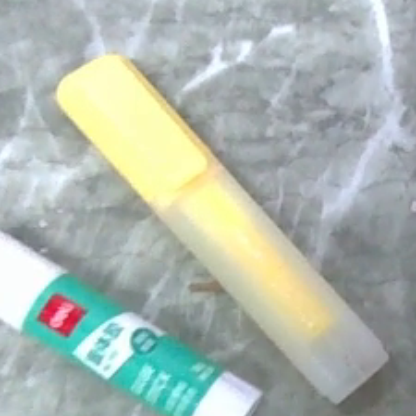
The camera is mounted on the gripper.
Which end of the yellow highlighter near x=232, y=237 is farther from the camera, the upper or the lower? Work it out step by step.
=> Ends: upper x=82, y=64; lower x=361, y=385
Axis, lower to upper (right, down, forward): [-0.61, -0.75, 0.25]
Result: upper
